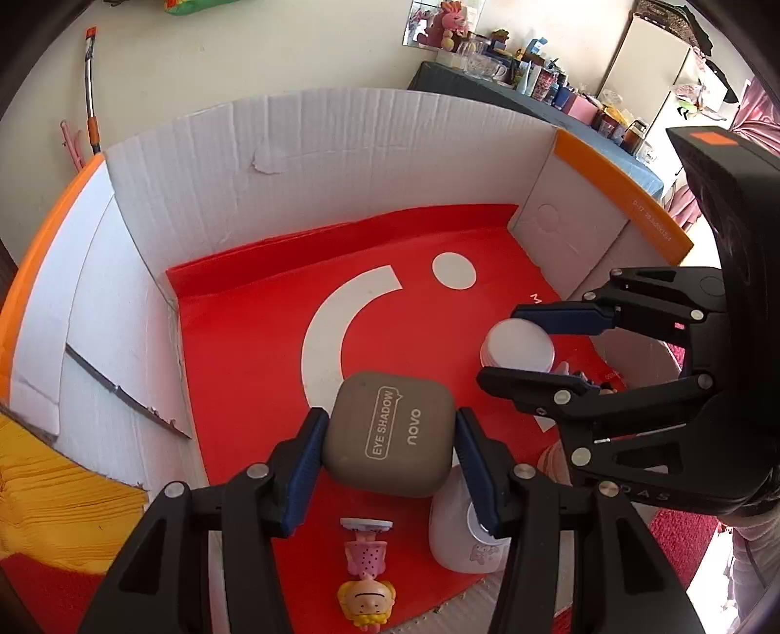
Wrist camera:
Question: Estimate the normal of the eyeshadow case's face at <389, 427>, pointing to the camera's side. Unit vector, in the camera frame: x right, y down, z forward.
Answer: (0.06, -0.70, -0.71)

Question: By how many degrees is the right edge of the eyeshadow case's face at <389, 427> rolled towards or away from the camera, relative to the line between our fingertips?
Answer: 3° away from the camera

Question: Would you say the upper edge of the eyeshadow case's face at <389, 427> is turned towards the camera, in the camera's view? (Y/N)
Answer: N

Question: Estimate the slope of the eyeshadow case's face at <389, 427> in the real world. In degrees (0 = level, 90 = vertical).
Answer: 11°

